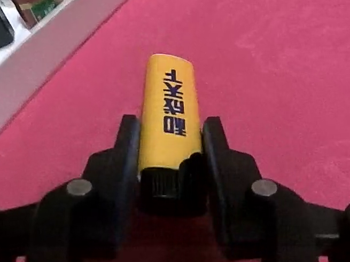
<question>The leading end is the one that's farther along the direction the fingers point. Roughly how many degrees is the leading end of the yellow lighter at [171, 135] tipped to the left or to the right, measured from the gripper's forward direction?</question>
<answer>1° left</answer>
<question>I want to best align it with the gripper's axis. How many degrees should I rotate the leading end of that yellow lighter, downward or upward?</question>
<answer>Turn it 21° down</answer>
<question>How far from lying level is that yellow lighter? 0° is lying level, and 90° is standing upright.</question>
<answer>9°</answer>
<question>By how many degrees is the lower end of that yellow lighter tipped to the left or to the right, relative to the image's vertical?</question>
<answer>1° right</answer>
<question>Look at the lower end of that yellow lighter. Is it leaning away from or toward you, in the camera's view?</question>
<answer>Toward</answer>
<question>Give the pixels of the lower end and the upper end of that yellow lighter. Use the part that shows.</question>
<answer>[173, 215] and [169, 54]</answer>
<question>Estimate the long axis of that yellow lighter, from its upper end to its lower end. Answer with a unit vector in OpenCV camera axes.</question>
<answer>[0.03, 0.79, -0.62]</answer>
